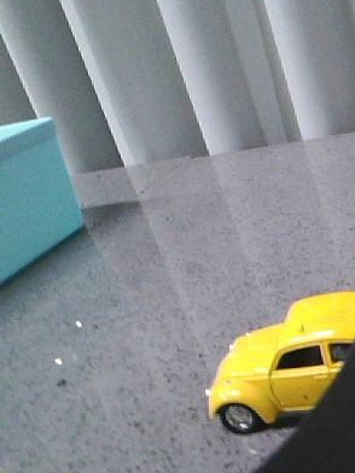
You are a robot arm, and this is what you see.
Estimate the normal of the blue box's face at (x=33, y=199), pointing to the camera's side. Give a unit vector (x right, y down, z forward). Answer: x=0.82, y=0.00, z=-0.57
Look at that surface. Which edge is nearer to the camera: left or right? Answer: left
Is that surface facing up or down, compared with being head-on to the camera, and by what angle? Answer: 2 degrees up
